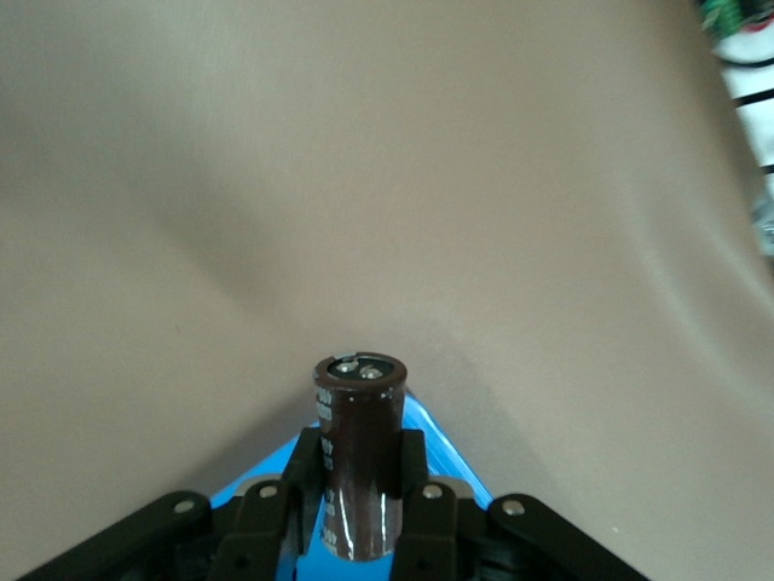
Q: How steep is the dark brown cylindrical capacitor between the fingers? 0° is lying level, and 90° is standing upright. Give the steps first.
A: Ends: upper [359, 352]; lower [364, 561]
Axis, lower to upper (right, down, forward): (0.00, -0.98, -0.21)
Up: (0.14, 0.15, -0.98)
Result: 3°
